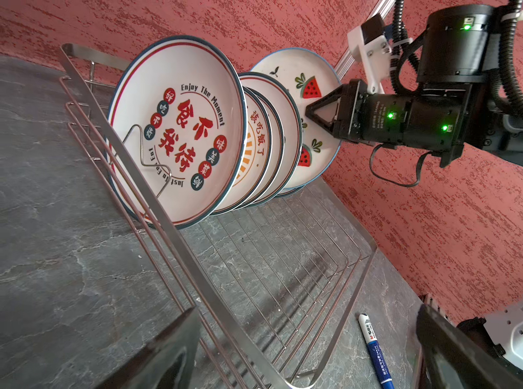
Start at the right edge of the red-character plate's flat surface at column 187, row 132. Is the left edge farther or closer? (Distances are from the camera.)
Farther.
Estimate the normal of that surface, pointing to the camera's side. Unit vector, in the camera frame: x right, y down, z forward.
(-0.48, -0.03, -0.88)
